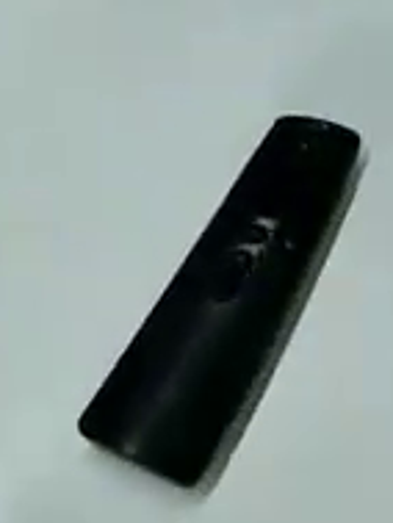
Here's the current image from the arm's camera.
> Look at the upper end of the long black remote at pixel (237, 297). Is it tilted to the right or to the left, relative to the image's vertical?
right
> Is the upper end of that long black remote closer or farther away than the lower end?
farther away
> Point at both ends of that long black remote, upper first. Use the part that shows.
(333, 120) and (134, 466)
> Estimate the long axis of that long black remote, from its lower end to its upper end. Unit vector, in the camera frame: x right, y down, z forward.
x=0.47, y=-0.72, z=0.51
